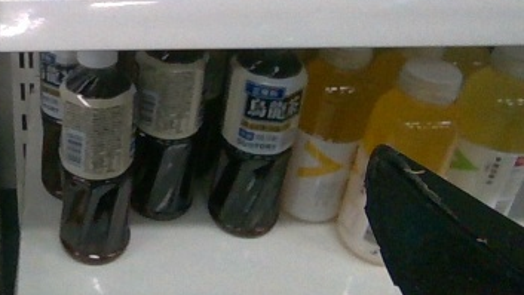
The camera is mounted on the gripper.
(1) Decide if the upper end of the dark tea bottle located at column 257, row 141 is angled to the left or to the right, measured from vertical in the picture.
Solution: right
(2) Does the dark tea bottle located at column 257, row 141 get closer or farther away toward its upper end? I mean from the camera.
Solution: closer
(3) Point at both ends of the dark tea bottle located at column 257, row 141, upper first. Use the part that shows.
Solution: column 275, row 48 and column 239, row 235
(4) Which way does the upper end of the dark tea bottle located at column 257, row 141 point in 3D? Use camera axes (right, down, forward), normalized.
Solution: (0.17, -0.79, -0.59)
